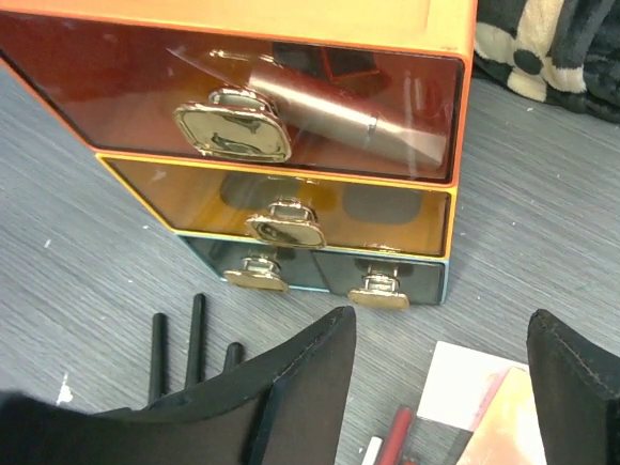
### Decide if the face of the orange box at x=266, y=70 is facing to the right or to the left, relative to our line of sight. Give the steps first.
Normal (right, down, forward): [-0.21, 0.87, -0.45]
Result: to the left

